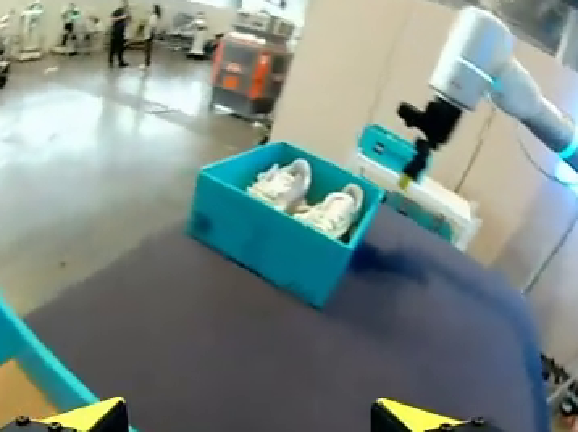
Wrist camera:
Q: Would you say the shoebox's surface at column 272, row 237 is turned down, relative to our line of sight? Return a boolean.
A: true
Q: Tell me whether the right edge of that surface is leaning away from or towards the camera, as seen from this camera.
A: towards
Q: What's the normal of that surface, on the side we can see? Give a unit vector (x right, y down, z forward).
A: x=-0.39, y=0.35, z=-0.85
